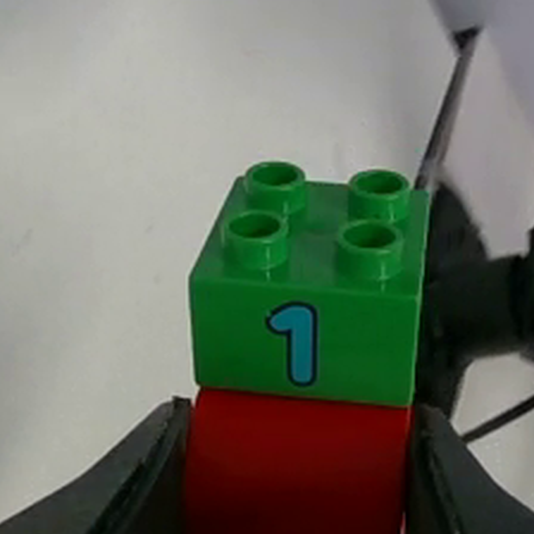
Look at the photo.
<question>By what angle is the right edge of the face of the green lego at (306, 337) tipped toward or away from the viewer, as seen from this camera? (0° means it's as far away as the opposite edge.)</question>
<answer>Toward by 10 degrees.</answer>
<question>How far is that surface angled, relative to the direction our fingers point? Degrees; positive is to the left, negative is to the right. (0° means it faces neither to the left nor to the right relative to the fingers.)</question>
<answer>6</answer>
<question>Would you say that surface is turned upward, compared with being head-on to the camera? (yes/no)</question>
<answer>No.</answer>
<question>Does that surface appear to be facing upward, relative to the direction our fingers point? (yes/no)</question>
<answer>Yes.</answer>
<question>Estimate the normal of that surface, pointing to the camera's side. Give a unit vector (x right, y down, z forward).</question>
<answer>[-0.18, 0.50, -0.85]</answer>
